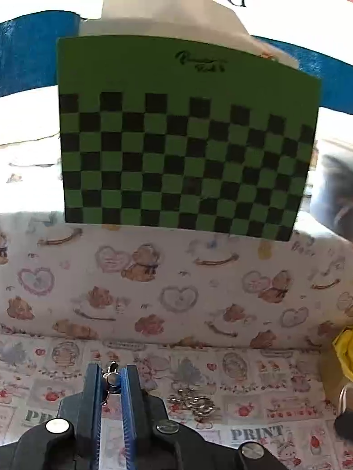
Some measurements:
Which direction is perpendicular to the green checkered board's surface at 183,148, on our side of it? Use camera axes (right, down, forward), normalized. [0.11, 0.46, -0.88]
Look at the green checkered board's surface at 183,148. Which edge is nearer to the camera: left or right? left
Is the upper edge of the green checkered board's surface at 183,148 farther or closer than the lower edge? closer
